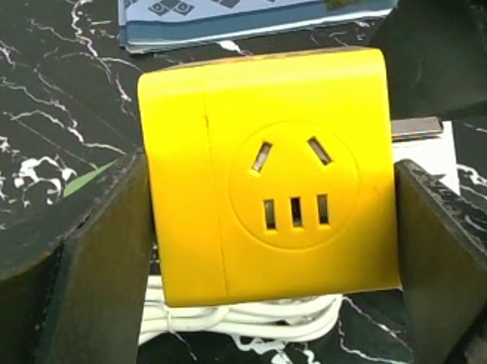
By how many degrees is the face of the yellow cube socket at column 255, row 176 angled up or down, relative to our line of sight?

16° down

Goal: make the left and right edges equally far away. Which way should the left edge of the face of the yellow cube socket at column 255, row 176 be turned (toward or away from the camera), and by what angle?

turn it 2° toward the camera

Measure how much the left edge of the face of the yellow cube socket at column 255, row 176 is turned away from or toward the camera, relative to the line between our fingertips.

1° toward

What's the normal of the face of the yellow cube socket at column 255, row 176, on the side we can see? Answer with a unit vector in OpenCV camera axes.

x=-0.06, y=0.28, z=-0.96

